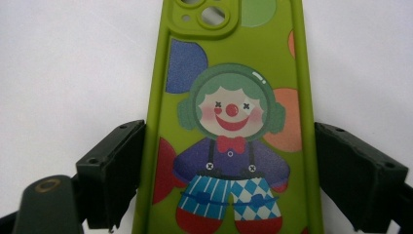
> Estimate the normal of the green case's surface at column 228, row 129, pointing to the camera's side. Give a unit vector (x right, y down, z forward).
[0.00, -0.29, -0.96]
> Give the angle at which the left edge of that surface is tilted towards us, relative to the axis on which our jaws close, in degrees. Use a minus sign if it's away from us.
0
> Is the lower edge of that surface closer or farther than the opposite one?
closer
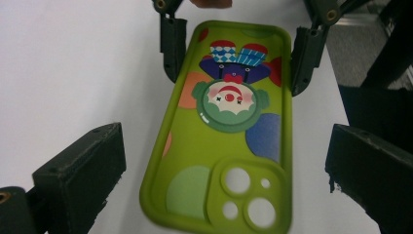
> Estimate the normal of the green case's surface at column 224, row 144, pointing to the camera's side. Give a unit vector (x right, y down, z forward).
[-0.08, -0.49, -0.87]
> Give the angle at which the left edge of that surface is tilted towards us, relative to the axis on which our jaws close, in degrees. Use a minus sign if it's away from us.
-5
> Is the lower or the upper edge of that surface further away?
the upper edge
